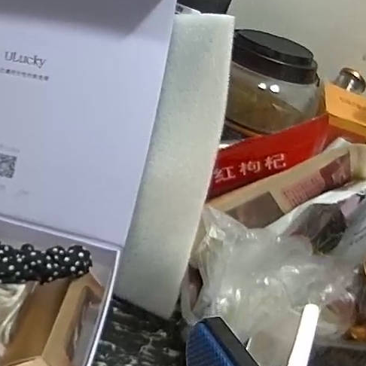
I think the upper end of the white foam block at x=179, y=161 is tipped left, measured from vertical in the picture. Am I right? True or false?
False
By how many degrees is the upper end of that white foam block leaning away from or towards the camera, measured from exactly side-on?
10° towards
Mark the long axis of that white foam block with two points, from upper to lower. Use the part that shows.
x=209, y=11 and x=137, y=308
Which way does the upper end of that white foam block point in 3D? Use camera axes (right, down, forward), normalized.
[0.25, -0.95, -0.19]
